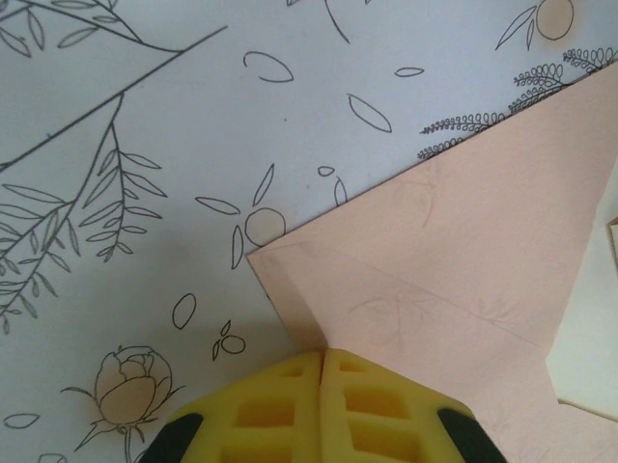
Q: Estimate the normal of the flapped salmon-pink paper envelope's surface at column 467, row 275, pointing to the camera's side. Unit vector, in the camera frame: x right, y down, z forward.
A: [0.25, 0.18, -0.95]
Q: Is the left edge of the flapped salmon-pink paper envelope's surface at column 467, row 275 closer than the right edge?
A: Yes
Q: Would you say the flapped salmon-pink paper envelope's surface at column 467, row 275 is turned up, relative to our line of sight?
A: No
